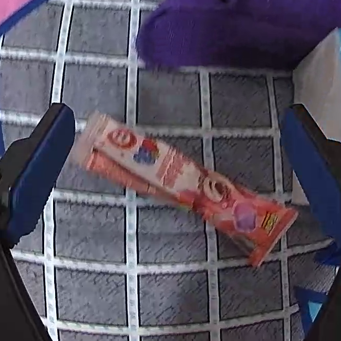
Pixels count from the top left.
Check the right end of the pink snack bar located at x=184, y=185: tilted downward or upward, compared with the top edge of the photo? Down.
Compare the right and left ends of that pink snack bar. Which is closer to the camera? Left.
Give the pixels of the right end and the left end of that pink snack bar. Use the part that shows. x=288, y=233 and x=85, y=126
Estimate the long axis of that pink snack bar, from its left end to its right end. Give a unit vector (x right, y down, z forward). x=0.84, y=0.49, z=0.22
